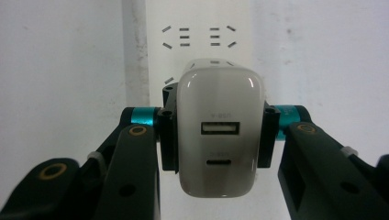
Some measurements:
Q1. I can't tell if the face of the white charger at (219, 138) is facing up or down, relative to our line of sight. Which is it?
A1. down

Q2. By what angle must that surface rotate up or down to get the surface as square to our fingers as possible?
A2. turn it down by 3 degrees

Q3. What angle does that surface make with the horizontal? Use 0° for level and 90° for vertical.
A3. 16 degrees

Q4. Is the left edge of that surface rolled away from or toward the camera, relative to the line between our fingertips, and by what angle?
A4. away by 1 degree

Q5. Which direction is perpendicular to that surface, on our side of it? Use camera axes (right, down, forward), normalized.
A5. x=0.00, y=0.24, z=-0.97

